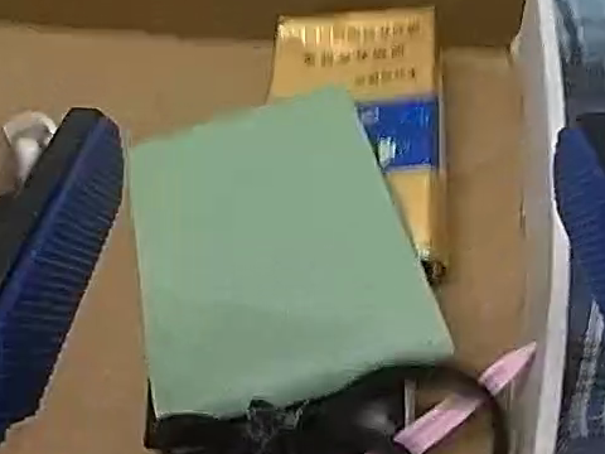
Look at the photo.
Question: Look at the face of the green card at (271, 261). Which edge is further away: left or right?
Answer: The left edge

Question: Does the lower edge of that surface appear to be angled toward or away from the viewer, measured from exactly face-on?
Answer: Toward the viewer

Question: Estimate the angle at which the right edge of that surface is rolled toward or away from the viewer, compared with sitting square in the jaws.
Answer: Toward the viewer by 16 degrees

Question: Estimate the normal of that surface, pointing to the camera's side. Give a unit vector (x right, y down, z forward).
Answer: x=-0.29, y=-0.62, z=-0.73

